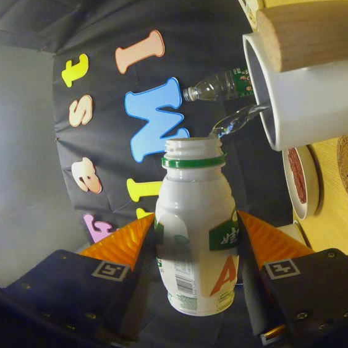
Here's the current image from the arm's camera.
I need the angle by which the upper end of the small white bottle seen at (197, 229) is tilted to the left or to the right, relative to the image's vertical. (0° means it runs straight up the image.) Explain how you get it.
Ends: upper (193, 138); lower (203, 315)
Result: 3 degrees left
